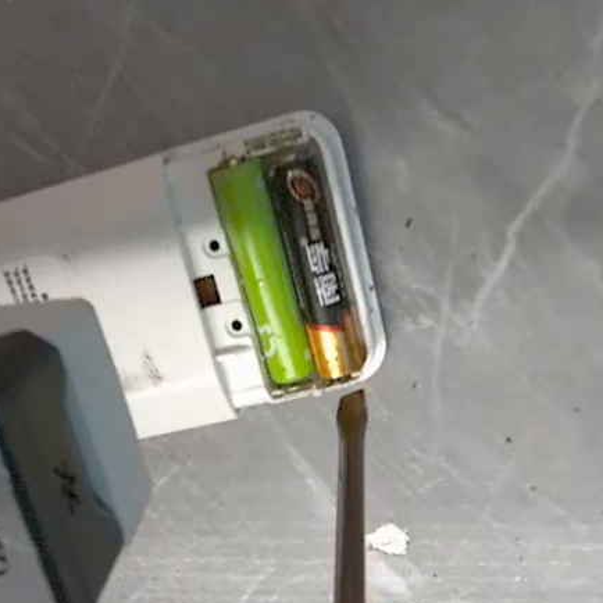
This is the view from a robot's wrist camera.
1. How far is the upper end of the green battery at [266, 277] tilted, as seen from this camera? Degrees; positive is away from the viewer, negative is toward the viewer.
-6
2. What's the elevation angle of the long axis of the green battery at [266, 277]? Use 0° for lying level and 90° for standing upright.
5°.
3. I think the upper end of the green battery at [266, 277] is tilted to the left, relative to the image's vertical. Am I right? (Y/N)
Y
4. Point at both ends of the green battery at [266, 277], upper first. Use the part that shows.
[234, 161] and [296, 387]
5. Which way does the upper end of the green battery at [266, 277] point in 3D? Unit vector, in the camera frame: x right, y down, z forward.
(-0.27, -0.95, -0.13)
